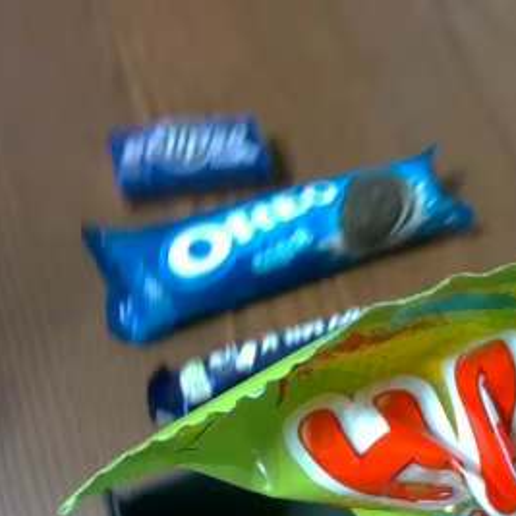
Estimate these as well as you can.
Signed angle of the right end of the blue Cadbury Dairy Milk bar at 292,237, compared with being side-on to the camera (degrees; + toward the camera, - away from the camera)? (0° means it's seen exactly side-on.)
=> -9
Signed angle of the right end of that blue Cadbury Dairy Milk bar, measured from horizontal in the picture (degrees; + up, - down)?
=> 18
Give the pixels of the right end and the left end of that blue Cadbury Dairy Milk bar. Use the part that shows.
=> 463,182 and 97,299
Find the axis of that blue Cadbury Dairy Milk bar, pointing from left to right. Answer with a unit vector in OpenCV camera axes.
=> (0.93, -0.34, 0.09)
